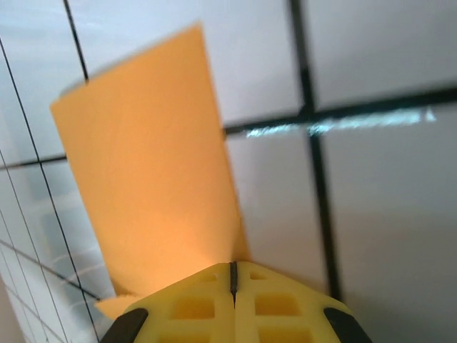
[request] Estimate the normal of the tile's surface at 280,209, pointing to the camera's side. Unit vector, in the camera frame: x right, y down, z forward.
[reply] (-0.62, 0.26, -0.74)
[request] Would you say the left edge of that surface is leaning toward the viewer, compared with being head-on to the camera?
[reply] No
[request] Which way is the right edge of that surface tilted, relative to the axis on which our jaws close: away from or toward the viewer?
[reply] Toward the viewer
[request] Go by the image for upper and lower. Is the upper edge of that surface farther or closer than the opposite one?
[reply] Closer
